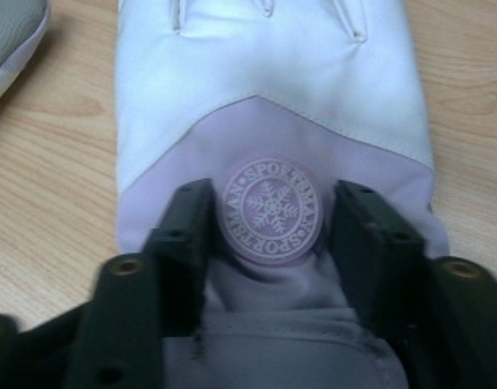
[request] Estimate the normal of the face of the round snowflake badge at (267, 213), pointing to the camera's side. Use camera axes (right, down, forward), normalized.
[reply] (-0.01, -0.06, -1.00)
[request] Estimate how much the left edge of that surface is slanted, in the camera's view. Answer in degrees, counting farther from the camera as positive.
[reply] -3
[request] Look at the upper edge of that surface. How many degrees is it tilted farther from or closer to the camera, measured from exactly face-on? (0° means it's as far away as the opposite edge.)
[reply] Farther by 1°.
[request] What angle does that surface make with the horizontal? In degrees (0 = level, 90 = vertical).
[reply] 18°.
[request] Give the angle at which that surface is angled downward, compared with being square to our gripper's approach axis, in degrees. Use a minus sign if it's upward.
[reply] -22
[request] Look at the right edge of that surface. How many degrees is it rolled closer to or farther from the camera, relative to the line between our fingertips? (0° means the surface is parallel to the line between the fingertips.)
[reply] Closer by 3°.
